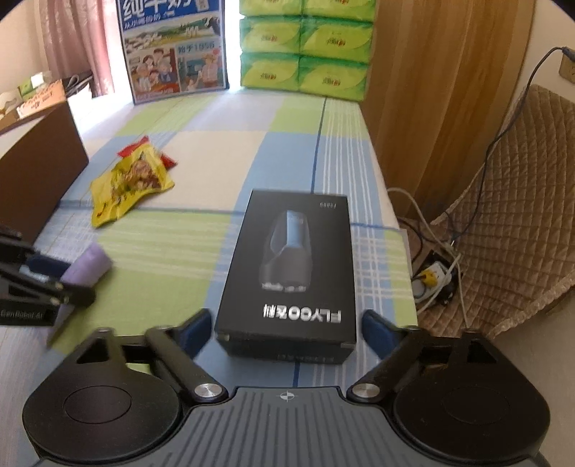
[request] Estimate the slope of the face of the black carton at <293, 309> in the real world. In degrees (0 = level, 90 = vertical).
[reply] 1 deg.
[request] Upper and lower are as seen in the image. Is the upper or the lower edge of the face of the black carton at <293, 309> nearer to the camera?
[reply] Lower.
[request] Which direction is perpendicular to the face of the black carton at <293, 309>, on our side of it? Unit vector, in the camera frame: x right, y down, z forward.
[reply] (0.03, -0.67, -0.74)
